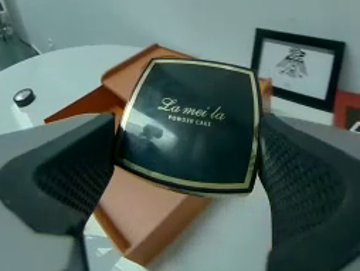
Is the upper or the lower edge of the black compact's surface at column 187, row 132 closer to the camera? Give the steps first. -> Normal (right, down, forward): [-0.05, -0.19, -0.98]
Result: Lower.
